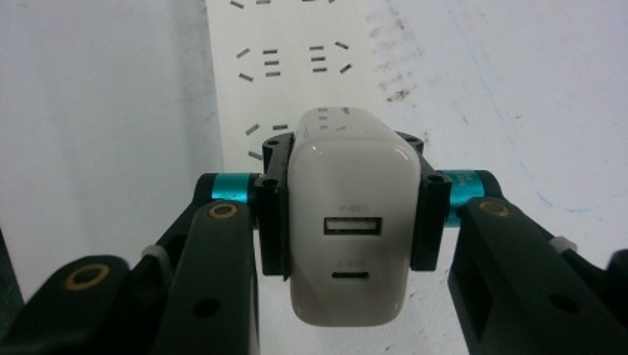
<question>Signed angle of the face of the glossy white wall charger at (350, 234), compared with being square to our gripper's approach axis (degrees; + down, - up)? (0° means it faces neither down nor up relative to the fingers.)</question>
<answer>0</answer>
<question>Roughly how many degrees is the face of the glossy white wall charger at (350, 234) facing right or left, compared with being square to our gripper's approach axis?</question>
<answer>1° left.</answer>
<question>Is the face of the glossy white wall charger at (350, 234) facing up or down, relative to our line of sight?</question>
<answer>Down.</answer>
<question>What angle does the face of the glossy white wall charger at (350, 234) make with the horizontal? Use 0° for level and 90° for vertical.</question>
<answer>27°.</answer>
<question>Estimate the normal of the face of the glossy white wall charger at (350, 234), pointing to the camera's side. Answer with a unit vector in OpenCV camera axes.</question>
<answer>x=-0.01, y=0.31, z=-0.95</answer>
